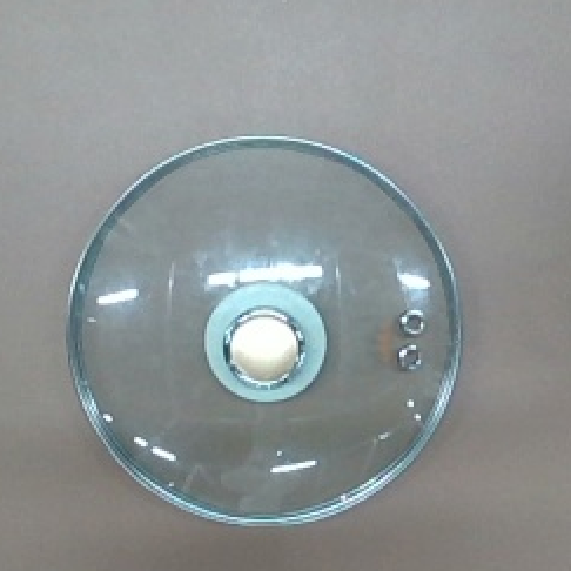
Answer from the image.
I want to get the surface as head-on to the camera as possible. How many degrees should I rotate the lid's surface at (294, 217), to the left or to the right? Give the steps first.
Normal (right, down, forward): (0.00, 0.07, -1.00)
Result: turn it 1 degree left
